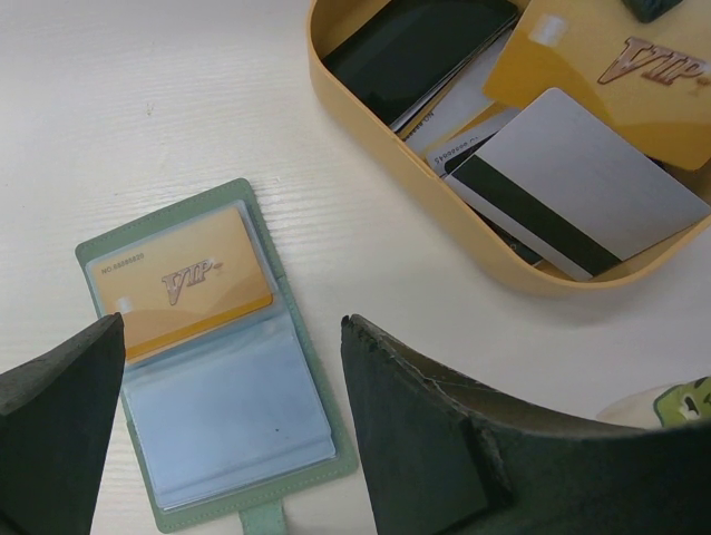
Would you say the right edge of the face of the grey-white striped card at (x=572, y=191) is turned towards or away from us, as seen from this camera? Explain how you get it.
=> Normal (right, down, forward): x=0.17, y=-0.03, z=-0.98
Result: Away.
